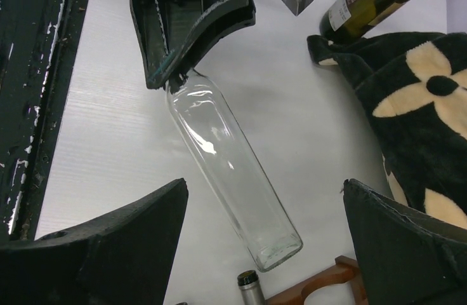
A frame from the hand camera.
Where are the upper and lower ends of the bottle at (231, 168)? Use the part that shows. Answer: (180, 73) and (281, 263)
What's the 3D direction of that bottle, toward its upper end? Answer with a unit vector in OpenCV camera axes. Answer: (-0.47, -0.88, -0.01)
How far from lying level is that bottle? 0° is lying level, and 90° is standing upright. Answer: 1°.
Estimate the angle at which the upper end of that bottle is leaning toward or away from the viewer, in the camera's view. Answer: Toward by 4°.
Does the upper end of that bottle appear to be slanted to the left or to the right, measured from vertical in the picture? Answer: Left.
